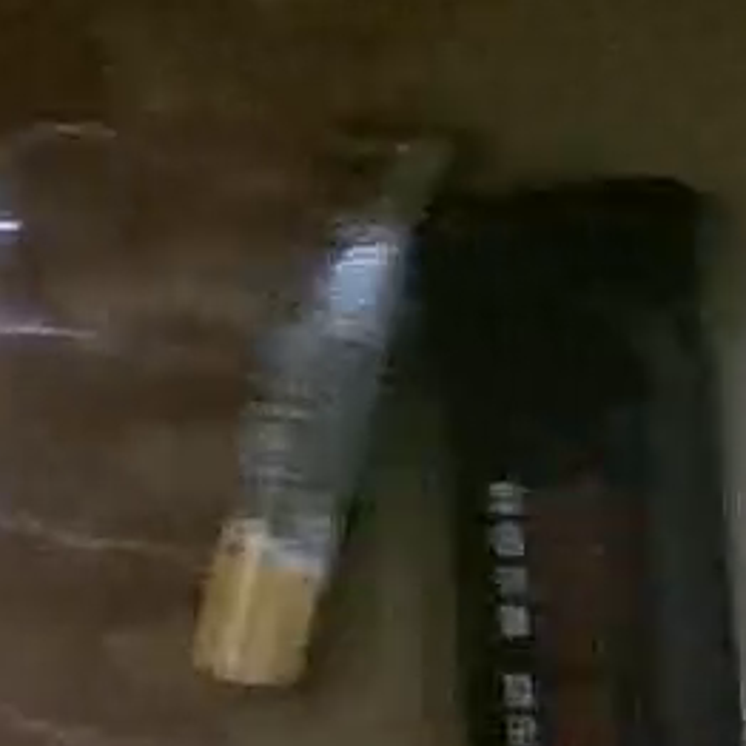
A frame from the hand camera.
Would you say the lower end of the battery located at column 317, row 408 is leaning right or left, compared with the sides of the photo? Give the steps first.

Ends: lower column 238, row 688; upper column 403, row 130
Result: left

